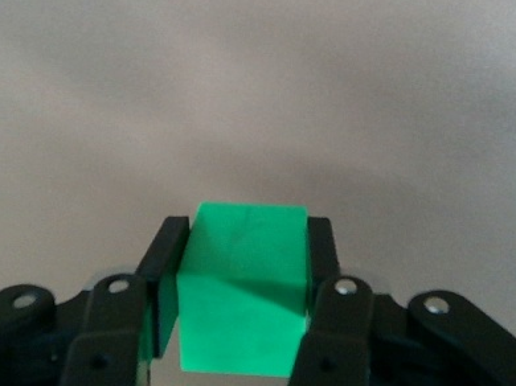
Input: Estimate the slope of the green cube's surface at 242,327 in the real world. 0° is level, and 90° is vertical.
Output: 4°
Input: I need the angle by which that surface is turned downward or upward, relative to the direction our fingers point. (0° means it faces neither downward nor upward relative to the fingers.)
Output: down by 12°
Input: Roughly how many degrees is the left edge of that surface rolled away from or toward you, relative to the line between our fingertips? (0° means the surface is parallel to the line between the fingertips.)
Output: away by 3°
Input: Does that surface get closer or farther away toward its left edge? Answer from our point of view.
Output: farther away
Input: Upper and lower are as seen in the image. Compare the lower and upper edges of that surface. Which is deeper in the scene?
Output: lower
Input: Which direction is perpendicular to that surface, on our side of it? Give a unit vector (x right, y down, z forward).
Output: (-0.09, 0.50, -0.86)
